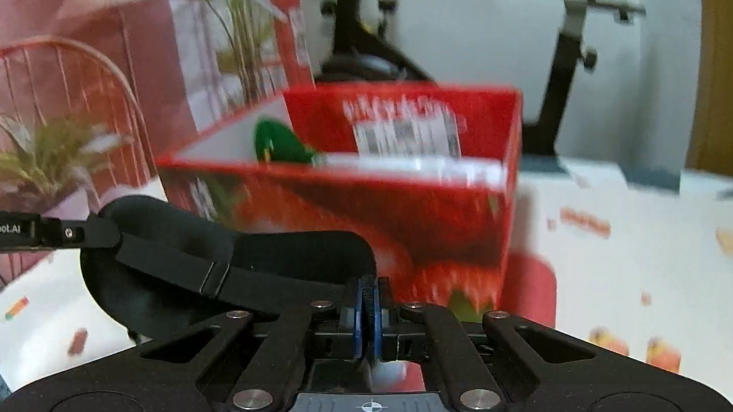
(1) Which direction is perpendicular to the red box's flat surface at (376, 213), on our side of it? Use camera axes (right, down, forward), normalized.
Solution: x=-0.39, y=0.50, z=-0.77
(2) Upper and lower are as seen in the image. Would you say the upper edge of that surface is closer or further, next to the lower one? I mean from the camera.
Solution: Closer.
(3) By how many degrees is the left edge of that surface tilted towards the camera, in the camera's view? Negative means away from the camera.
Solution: -26
